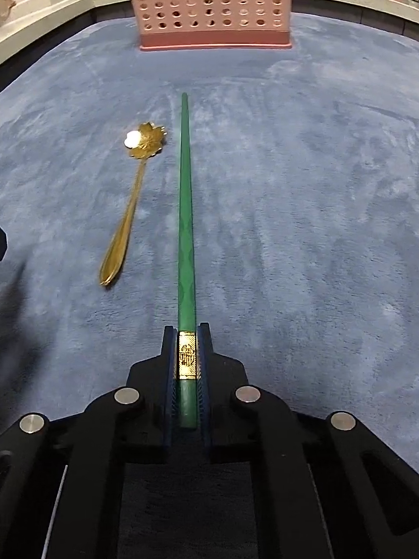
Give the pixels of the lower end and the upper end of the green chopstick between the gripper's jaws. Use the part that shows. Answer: (188, 428) and (184, 92)
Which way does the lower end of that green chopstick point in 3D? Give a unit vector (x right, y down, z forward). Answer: [0.05, 0.86, -0.50]
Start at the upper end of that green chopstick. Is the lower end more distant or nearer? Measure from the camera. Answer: Nearer
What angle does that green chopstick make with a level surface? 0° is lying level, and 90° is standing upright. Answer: 2 degrees
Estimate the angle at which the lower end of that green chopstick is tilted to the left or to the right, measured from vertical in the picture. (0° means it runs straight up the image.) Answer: 1 degree right
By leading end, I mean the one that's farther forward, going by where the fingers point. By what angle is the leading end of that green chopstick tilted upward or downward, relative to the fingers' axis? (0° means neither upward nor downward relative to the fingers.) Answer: 41 degrees up
